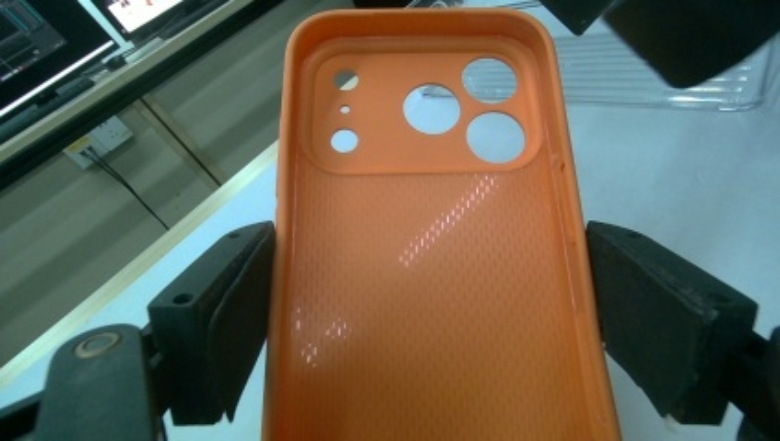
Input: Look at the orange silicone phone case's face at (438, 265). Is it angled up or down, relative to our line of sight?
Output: up
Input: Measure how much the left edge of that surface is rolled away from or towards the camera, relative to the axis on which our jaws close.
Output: 0°
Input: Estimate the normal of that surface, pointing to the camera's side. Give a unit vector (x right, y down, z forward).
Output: [0.00, -0.29, -0.96]
